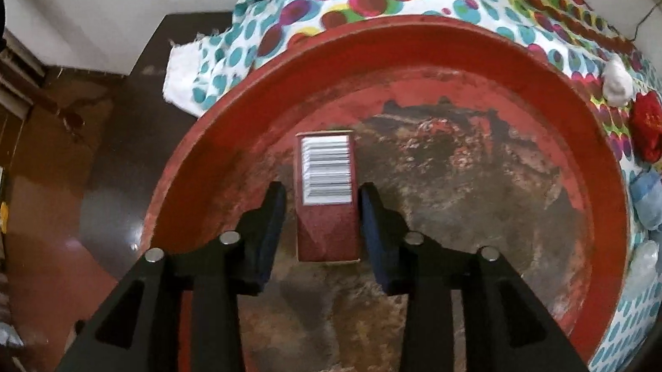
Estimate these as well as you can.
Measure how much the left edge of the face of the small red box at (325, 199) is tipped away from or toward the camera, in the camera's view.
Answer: 0°
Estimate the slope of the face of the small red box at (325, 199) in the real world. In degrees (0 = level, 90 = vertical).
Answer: 3°
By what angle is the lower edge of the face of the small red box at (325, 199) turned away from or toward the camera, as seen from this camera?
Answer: toward the camera by 5°
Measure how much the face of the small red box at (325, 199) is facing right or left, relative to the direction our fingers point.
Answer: left by 2°
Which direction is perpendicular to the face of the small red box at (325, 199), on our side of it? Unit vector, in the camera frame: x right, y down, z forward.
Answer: [0.02, -0.14, -0.99]
